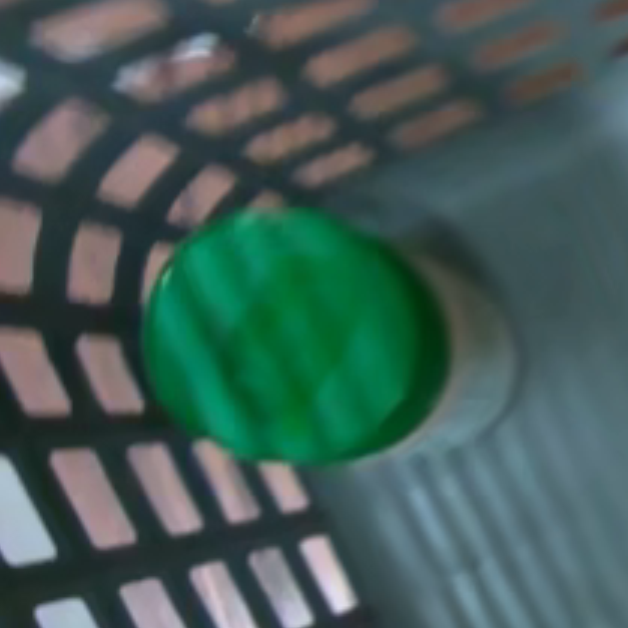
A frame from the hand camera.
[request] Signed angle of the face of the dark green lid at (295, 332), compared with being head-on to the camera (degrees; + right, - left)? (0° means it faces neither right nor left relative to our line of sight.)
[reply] -26
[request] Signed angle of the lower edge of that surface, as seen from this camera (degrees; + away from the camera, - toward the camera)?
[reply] -6
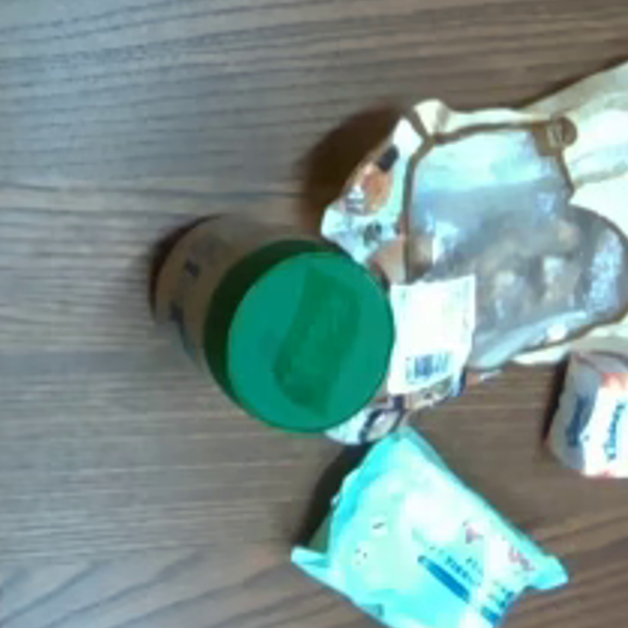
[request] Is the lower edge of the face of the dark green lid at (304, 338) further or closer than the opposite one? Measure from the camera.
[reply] Further.
